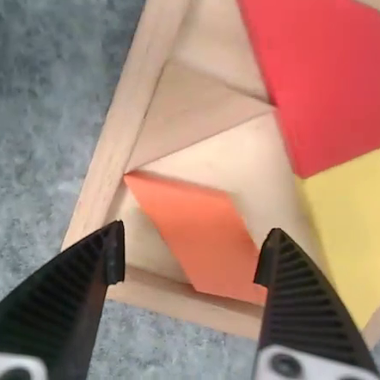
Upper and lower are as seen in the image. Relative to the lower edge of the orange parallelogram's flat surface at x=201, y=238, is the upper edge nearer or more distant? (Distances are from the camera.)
nearer

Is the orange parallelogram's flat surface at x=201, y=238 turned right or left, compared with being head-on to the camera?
right

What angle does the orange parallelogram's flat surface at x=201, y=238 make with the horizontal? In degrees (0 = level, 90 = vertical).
2 degrees

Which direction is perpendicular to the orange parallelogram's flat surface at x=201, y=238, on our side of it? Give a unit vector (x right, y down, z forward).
(0.12, 0.36, -0.93)

